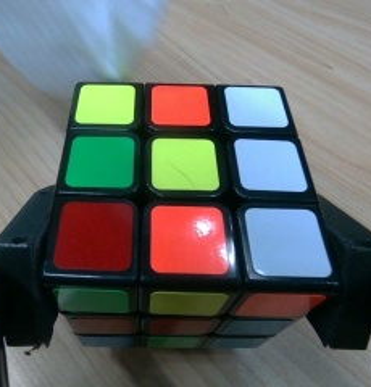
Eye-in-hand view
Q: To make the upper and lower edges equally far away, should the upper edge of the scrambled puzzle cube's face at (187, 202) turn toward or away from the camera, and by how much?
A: Turn it toward the camera by 30 degrees.
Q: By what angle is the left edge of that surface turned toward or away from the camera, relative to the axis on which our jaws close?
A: Away by 1 degree.
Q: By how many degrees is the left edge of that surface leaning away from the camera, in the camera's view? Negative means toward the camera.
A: -8
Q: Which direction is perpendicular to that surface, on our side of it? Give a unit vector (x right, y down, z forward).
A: x=0.11, y=-0.53, z=-0.84
